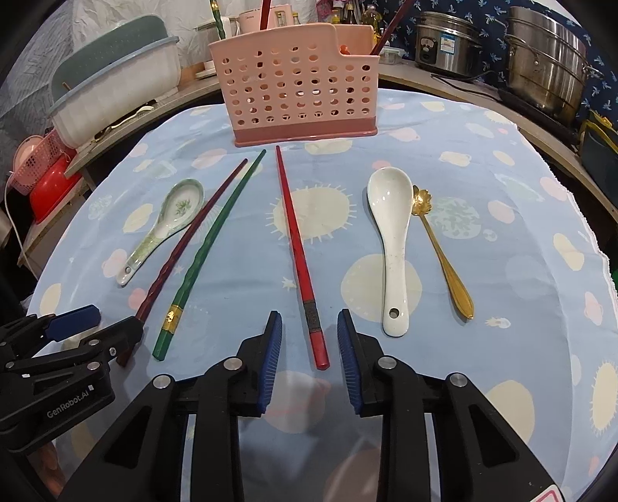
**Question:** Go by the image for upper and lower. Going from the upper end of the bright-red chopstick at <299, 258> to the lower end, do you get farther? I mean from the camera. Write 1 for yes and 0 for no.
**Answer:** 0

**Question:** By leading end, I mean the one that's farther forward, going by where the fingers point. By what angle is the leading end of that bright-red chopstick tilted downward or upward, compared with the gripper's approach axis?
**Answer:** 38° up.

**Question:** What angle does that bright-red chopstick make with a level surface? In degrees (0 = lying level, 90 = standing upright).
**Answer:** 1°.

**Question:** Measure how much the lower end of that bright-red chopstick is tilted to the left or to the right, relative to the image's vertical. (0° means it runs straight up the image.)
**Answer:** 12° right.

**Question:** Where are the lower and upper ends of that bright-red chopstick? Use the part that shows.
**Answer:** <324, 369> and <276, 145>

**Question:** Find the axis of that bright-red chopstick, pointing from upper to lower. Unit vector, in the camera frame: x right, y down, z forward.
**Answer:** (0.19, 0.76, -0.62)

